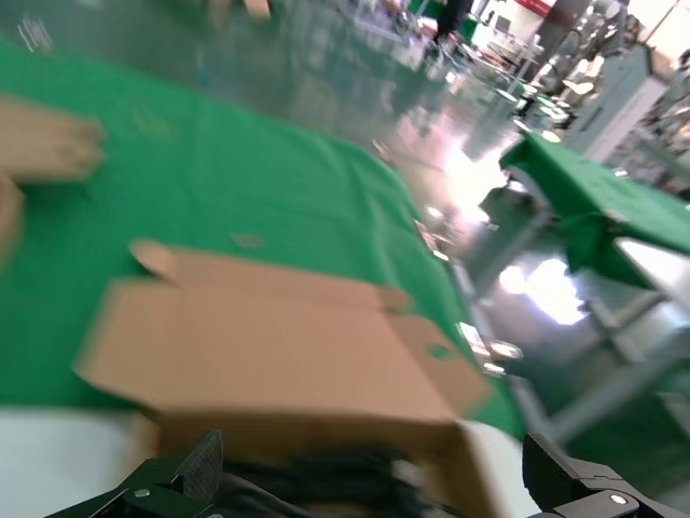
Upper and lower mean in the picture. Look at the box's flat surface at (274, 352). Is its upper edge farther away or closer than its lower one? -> Farther away
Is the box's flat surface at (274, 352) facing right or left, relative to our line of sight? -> Right
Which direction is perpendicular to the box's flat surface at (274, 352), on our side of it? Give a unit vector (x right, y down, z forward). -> [0.30, -0.89, -0.34]
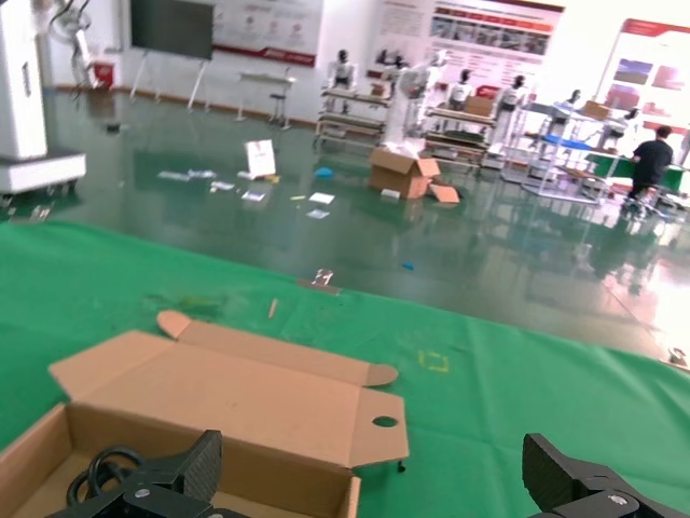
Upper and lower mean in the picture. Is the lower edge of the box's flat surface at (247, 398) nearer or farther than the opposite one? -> Nearer
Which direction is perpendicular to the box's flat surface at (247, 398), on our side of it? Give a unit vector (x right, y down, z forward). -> [0.20, -0.97, -0.12]
